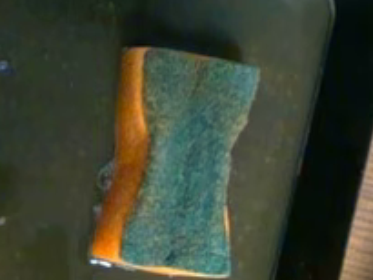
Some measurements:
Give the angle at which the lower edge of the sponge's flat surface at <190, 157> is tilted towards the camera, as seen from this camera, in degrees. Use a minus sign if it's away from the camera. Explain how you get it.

Normal (right, down, forward): (0.34, -0.08, -0.94)
Result: 3

